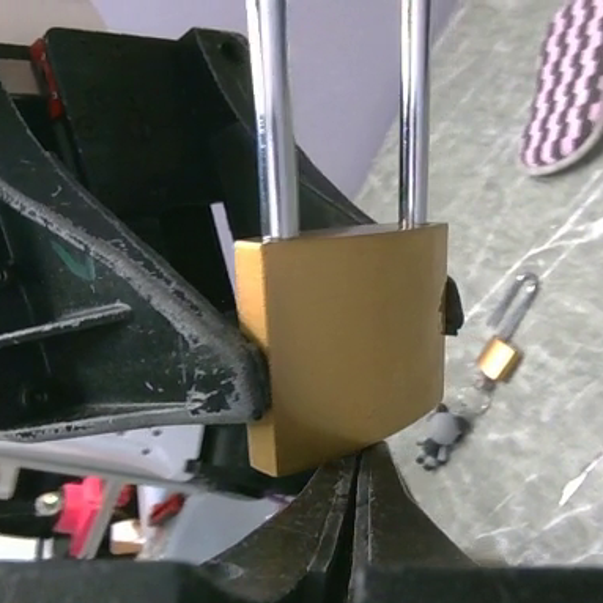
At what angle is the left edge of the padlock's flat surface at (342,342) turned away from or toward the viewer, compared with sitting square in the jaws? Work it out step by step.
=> Normal (right, down, forward): x=0.58, y=0.06, z=-0.81
Line between the fingertips: x=0.99, y=-0.01, z=-0.14
Result: toward by 44 degrees
